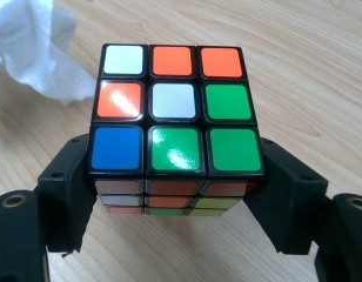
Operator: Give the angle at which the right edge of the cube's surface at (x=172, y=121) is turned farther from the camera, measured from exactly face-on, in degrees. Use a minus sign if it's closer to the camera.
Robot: 6
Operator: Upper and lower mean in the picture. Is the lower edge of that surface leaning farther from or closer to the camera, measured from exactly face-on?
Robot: Closer.
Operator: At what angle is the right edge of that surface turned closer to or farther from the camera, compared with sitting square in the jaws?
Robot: Closer by 1 degree.
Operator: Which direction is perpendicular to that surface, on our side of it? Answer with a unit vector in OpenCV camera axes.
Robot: x=0.11, y=-0.45, z=-0.89
